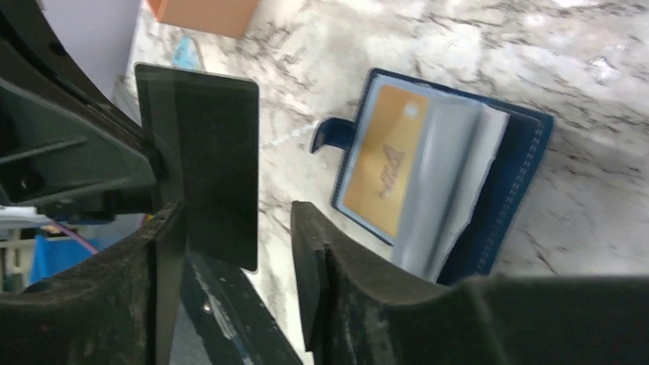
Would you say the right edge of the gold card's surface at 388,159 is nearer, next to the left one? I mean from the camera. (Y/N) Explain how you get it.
Normal (right, down, forward): [-0.71, 0.02, -0.70]
Result: Y
